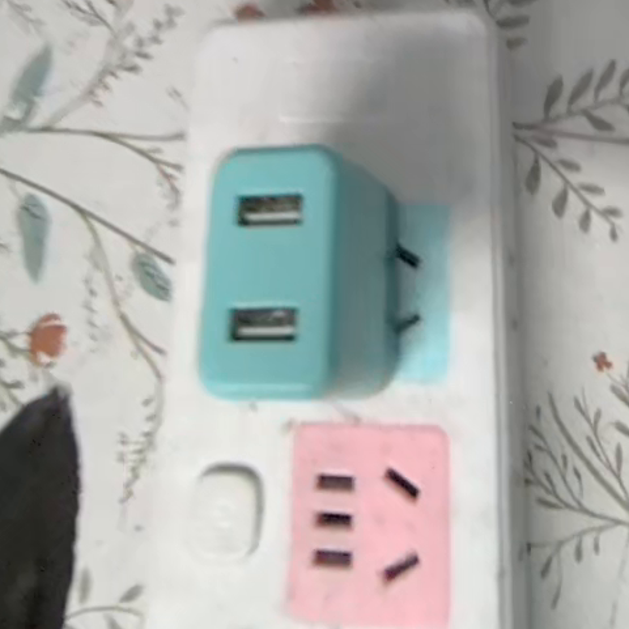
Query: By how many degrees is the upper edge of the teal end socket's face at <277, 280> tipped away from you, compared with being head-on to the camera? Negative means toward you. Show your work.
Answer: Normal (right, down, forward): [-0.31, -0.03, -0.95]
Result: 4
